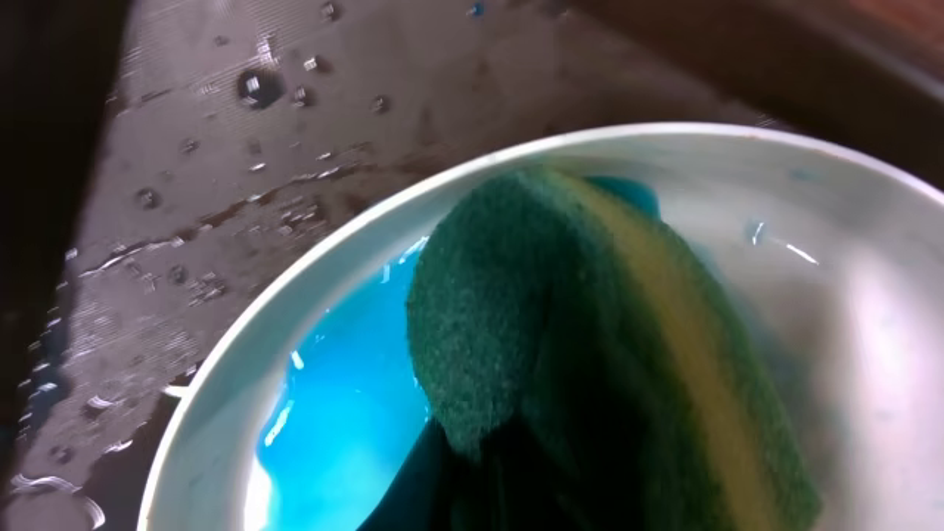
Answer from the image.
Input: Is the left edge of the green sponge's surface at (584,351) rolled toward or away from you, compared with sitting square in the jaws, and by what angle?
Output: away from me by 4 degrees
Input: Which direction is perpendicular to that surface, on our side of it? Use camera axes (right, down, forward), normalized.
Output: (-0.08, 0.03, -1.00)
